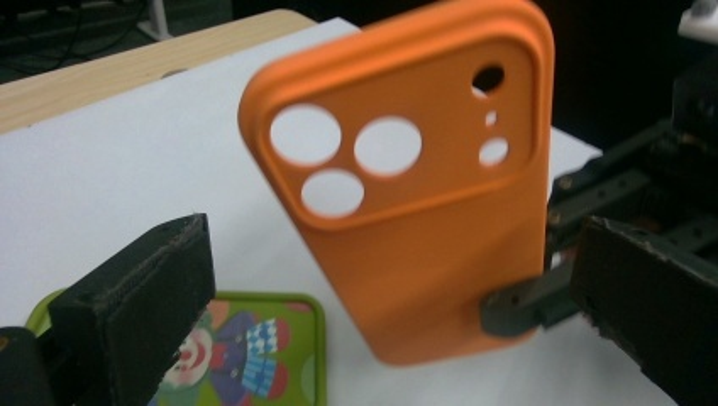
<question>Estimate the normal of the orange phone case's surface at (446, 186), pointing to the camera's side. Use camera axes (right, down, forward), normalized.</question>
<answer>[0.11, 0.57, -0.81]</answer>
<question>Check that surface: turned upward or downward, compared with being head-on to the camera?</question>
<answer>downward</answer>
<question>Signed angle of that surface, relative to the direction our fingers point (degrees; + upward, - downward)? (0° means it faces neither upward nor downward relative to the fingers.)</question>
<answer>-17</answer>
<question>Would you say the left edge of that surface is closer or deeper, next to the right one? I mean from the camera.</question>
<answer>closer</answer>
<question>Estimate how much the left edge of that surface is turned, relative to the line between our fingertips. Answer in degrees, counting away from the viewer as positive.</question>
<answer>-6</answer>
